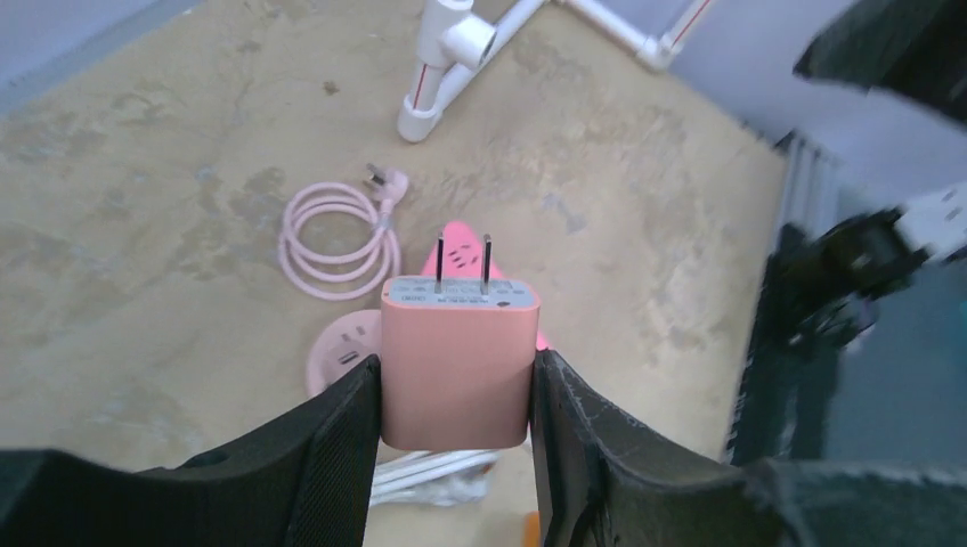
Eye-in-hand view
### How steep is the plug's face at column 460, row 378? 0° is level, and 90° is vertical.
40 degrees

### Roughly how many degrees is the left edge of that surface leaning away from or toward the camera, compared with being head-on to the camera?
toward the camera by 3 degrees

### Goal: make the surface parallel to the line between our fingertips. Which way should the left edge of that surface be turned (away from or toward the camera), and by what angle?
turn it away from the camera by 5 degrees

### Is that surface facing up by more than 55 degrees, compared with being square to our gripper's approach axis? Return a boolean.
false

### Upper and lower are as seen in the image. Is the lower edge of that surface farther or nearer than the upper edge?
farther

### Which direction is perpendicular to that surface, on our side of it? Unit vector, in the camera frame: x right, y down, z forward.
(0.09, 0.24, -0.97)

